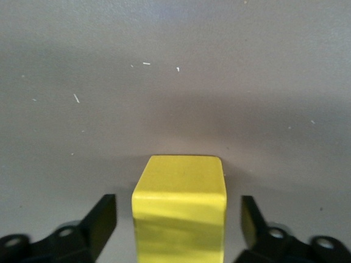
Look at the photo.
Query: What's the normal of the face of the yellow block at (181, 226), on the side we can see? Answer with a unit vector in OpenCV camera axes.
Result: (-0.14, 0.28, -0.95)
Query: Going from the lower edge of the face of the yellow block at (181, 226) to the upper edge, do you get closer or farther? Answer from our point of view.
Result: closer
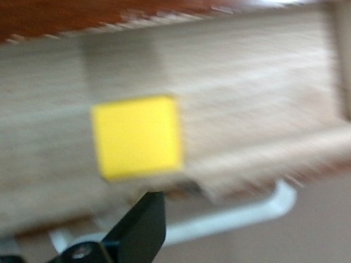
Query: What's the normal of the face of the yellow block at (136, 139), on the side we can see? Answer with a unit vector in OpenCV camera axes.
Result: (-0.09, 0.08, -0.99)
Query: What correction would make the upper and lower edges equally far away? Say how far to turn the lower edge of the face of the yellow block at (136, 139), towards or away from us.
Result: turn it 6 deg towards us
